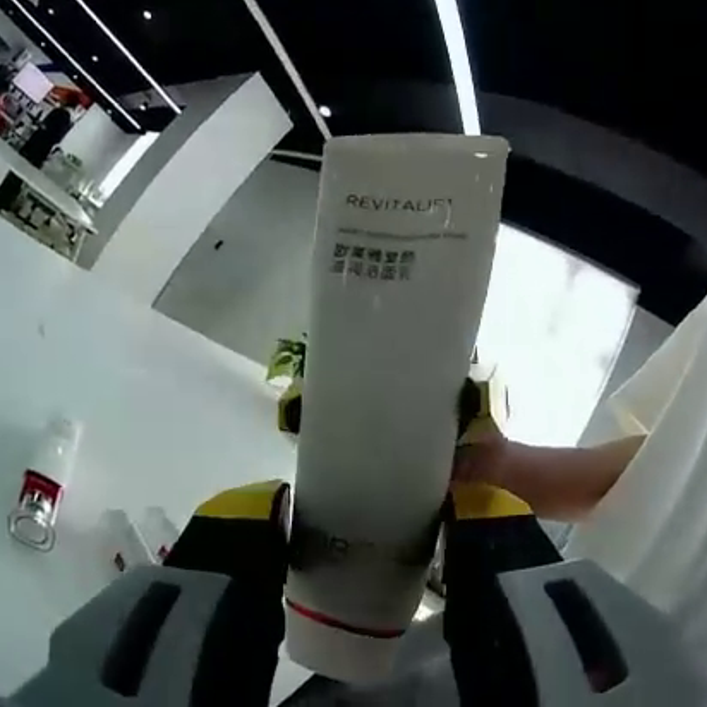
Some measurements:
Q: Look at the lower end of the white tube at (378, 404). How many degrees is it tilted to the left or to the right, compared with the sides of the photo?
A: To the left by 8 degrees.
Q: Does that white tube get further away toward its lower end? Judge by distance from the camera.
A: Yes.
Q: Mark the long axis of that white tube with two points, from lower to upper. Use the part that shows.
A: (332, 678) and (412, 123)
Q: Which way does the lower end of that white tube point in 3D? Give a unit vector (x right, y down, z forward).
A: x=-0.11, y=0.97, z=0.22
